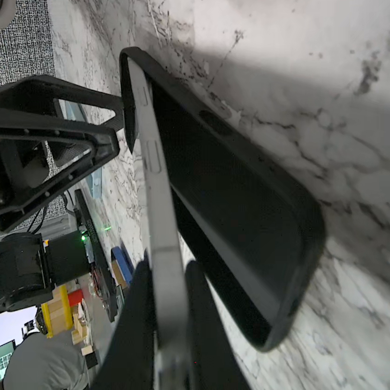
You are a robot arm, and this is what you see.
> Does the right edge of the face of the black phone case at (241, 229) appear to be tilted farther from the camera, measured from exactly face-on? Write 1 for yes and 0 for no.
0
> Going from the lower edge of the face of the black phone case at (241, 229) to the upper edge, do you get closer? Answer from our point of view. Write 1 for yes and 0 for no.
1
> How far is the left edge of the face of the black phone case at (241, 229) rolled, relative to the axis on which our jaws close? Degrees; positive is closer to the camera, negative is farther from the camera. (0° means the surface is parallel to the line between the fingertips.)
-60
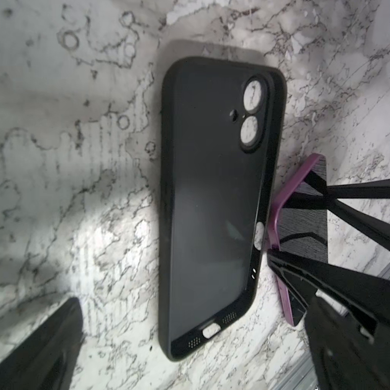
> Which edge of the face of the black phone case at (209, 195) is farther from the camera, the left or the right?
right
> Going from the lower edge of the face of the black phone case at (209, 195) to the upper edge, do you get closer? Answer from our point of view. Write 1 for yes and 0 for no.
1
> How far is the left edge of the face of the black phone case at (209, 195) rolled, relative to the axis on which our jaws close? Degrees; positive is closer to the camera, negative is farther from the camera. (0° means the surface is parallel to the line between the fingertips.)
36
